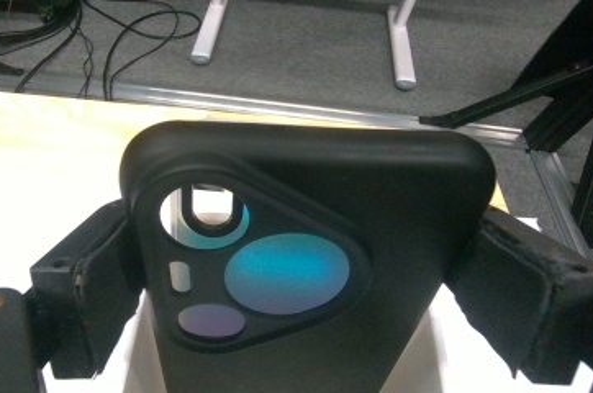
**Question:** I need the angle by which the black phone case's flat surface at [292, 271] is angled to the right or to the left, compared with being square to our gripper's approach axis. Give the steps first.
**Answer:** Normal (right, down, forward): x=0.12, y=0.48, z=-0.87
Fingers: x=-0.11, y=-0.31, z=0.94
Result: Right by 1°

